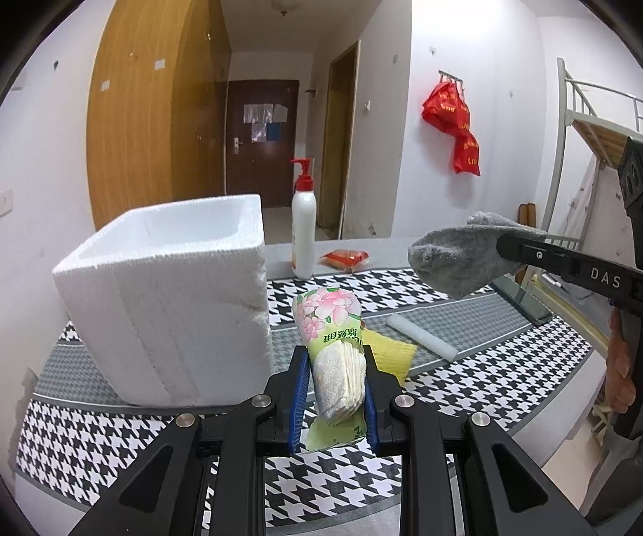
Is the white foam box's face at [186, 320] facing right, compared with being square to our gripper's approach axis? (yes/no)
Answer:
Yes.
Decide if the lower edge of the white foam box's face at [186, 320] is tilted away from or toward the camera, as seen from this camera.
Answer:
Away.
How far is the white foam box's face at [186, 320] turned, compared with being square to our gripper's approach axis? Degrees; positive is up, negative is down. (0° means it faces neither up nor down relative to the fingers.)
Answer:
-17
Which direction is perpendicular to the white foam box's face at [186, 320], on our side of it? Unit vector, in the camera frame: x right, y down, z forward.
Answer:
(0.26, 0.45, -0.85)
